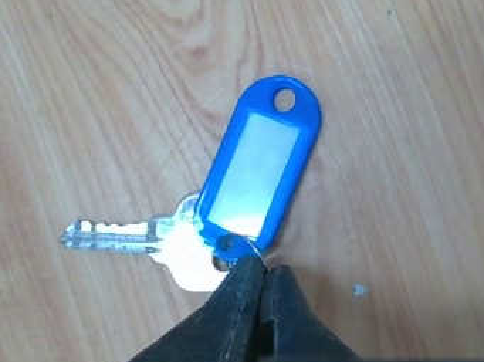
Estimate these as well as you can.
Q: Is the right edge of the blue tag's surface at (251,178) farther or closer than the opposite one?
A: Closer
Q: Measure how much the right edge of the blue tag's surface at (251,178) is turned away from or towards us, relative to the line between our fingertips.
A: 11 degrees towards us
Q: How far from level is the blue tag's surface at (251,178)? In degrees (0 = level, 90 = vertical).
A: 1 degree
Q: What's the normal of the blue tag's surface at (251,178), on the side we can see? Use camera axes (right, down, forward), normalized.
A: (-0.28, -0.05, -0.96)
